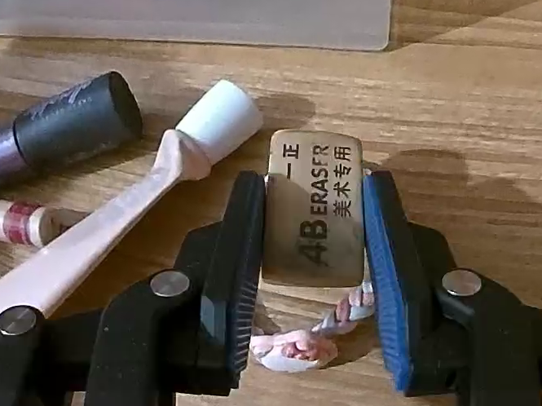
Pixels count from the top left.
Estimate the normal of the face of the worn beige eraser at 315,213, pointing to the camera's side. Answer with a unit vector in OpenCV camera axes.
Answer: (0.03, -0.41, -0.91)
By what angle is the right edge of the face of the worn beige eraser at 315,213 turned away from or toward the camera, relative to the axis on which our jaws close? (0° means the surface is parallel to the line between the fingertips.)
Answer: 5° away from the camera.
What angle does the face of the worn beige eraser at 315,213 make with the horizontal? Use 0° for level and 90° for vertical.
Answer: 13°.
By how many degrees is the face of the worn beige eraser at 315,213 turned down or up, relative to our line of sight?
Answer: 23° up.
